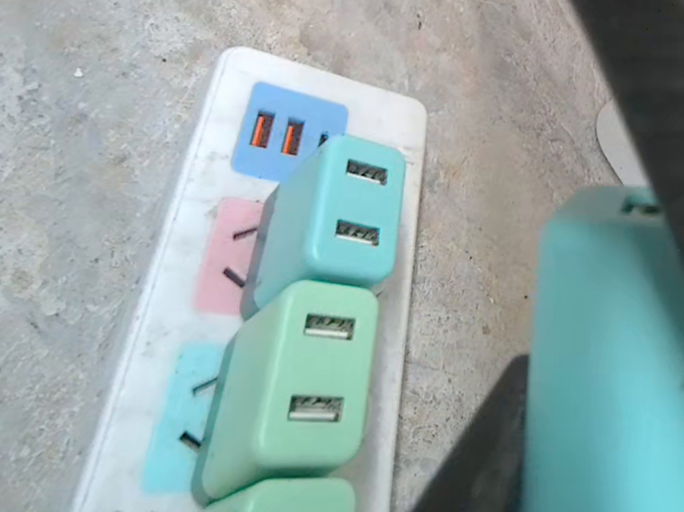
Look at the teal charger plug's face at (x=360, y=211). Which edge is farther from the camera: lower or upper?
Upper
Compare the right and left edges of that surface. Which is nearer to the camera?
Left
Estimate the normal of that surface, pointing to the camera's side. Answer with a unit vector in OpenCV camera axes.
(0.38, -0.33, -0.86)
